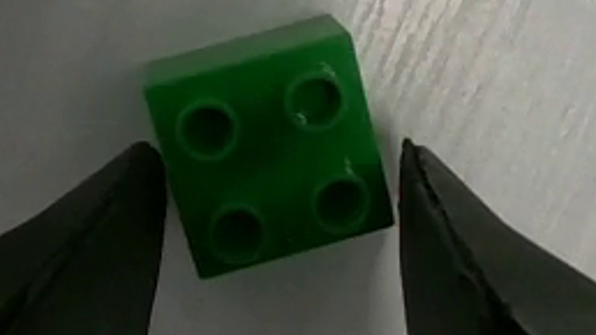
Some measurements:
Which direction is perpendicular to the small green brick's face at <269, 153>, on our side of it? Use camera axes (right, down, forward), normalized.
[0.08, 0.24, -0.97]
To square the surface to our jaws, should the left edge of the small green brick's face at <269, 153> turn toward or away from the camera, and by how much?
Turn it away from the camera by 6 degrees
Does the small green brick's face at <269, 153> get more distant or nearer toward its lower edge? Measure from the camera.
More distant
